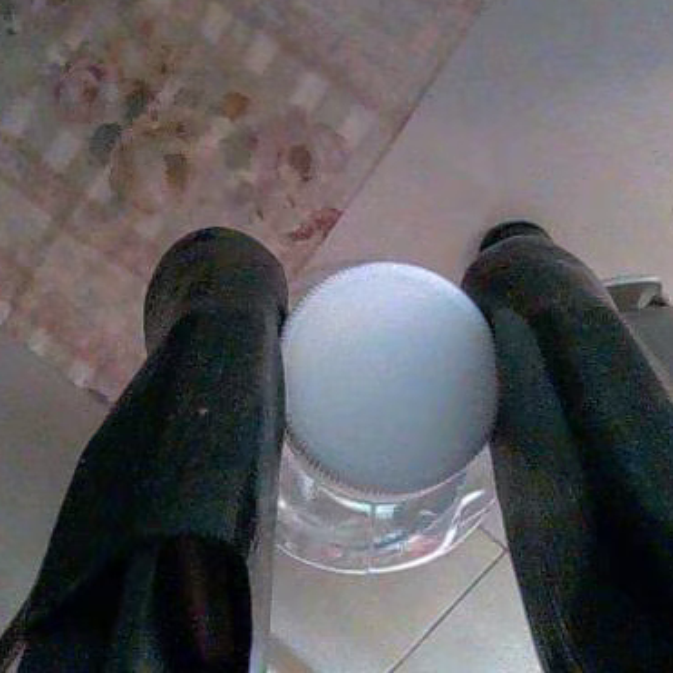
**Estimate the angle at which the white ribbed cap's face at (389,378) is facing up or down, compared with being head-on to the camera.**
up by 7°

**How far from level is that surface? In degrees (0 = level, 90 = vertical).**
26°

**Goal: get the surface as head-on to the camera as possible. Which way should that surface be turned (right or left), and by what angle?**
turn it left by 8°

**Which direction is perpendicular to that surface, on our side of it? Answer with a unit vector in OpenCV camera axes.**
(0.06, -0.17, -0.98)

